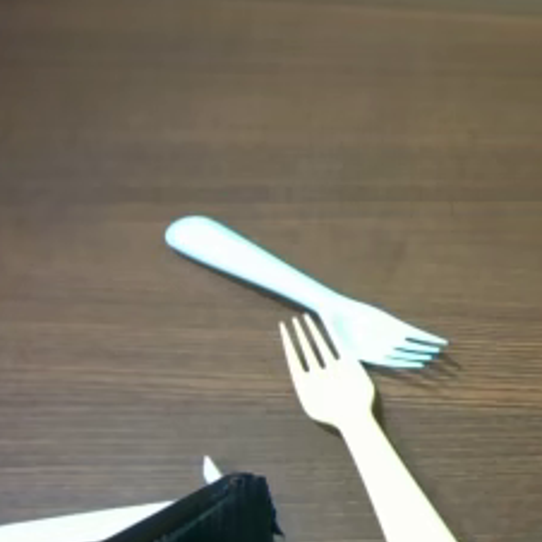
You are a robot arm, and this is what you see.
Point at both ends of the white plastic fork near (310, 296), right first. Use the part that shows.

(432, 366) and (175, 218)

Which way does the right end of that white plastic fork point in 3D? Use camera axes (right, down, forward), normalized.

x=0.62, y=0.40, z=-0.67

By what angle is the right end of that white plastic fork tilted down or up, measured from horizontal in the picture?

30° down.

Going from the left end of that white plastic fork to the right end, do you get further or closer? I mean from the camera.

Closer.

